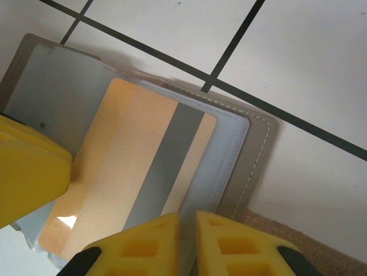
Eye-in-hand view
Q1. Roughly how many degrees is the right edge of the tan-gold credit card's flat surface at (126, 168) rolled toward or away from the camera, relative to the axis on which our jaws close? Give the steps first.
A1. Normal (right, down, forward): (-0.19, -0.18, -0.97)
Line between the fingertips: (1.00, -0.02, -0.01)
Result: Toward the camera by 10°

